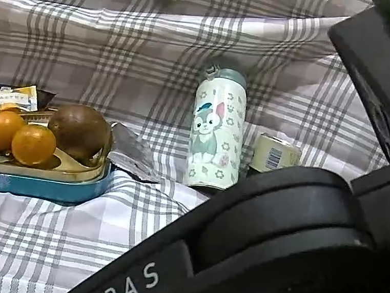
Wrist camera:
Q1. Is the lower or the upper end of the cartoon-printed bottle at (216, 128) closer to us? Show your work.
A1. Ends: upper (223, 64); lower (207, 193)
Axis, lower to upper (right, down, forward): [0.14, -0.90, 0.42]
Result: the lower end

